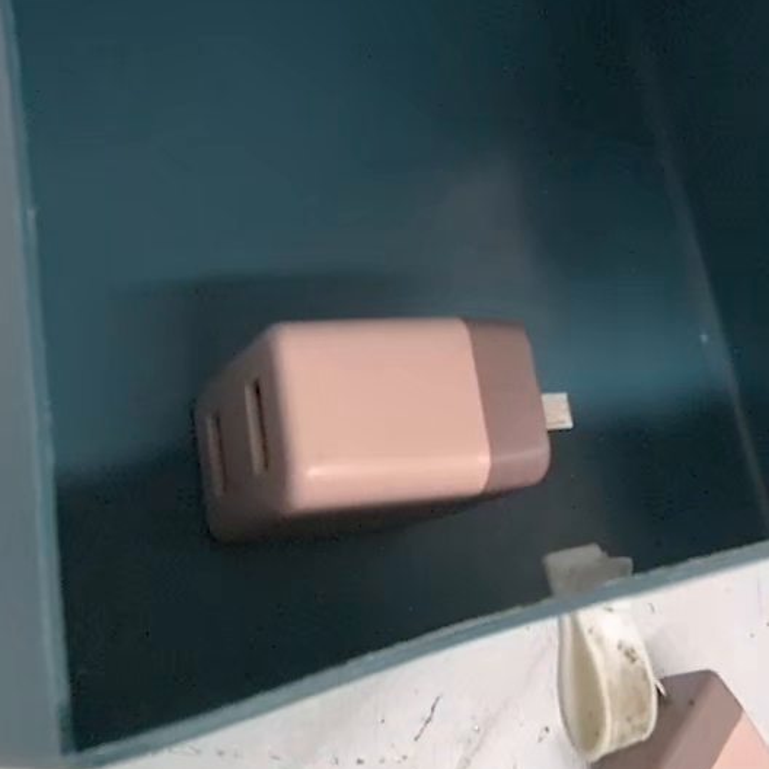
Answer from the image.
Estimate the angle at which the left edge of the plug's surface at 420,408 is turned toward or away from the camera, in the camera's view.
Toward by 24 deg.
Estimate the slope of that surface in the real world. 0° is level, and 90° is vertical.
15 deg.
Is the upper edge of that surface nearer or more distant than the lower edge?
More distant.
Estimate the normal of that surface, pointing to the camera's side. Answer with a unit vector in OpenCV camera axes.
x=0.36, y=-0.16, z=-0.92
